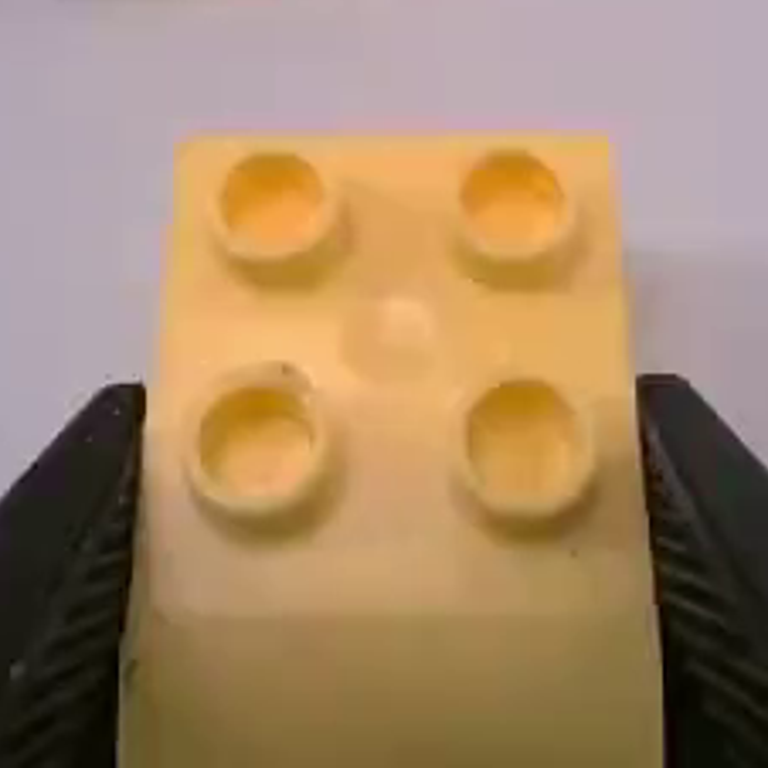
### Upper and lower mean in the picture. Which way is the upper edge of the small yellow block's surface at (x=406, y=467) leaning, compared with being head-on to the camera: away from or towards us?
Away

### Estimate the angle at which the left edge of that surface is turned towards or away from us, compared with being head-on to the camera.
Away by 1 deg

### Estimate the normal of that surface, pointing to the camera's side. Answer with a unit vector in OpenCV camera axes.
(-0.04, -0.37, -0.93)

